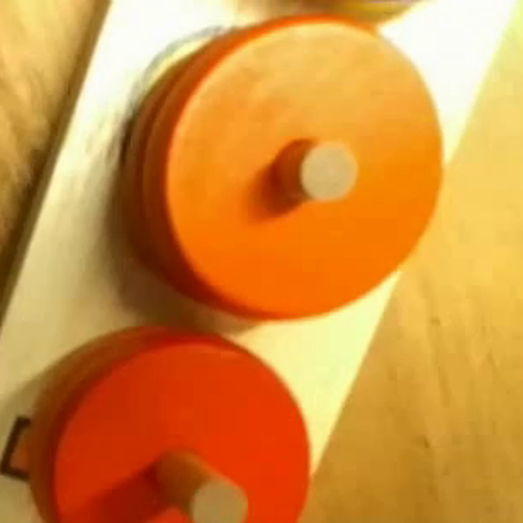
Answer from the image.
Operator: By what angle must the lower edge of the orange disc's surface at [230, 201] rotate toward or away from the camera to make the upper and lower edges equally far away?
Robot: Turn it toward the camera by 1°.
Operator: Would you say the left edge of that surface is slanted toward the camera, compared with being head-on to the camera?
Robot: Yes.
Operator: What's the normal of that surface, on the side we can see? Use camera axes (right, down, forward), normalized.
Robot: x=0.28, y=0.06, z=-0.96
